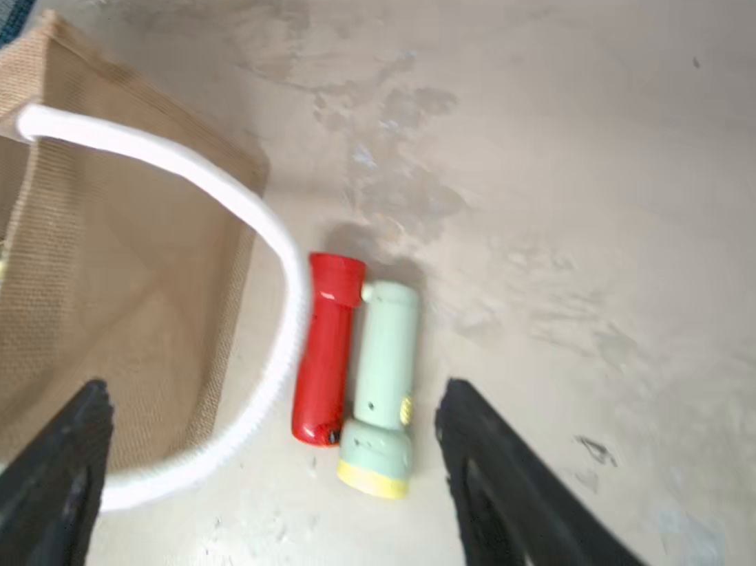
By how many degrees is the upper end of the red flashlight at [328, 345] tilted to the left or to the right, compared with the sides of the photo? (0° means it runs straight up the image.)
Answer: Right by 11°.
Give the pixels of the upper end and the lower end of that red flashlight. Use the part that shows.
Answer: [345, 257] and [310, 444]
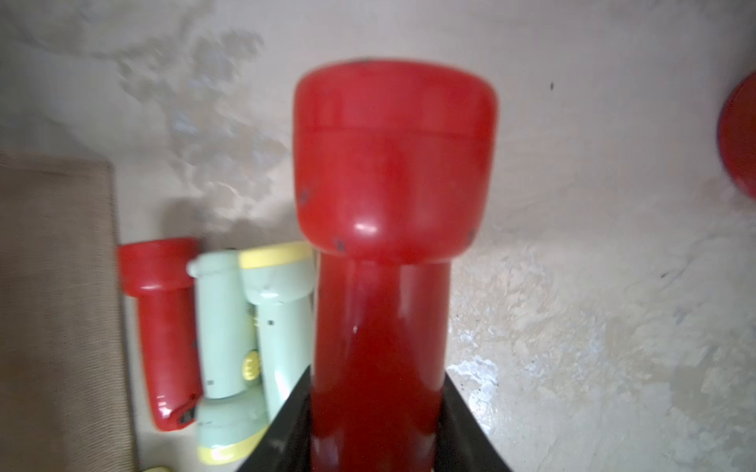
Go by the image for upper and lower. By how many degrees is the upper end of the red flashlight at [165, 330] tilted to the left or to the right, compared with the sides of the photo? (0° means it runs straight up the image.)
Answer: Left by 7°.
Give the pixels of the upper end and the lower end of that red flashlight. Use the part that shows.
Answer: [155, 240] and [177, 430]
